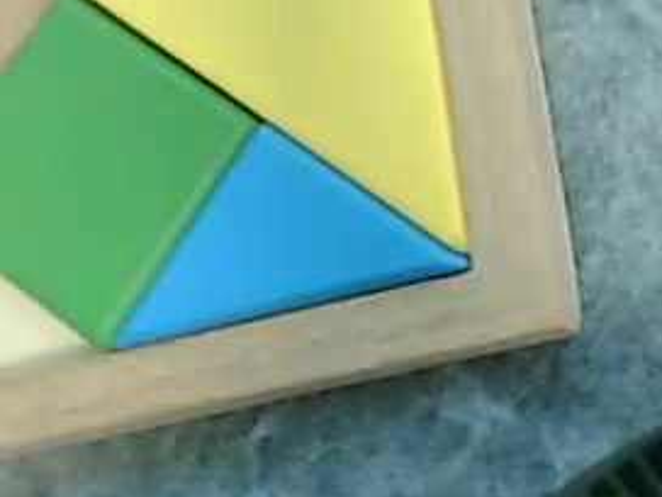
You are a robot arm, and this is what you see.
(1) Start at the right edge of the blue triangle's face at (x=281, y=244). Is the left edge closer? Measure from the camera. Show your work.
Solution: Normal (right, down, forward): [-0.51, -0.10, -0.86]
Result: no
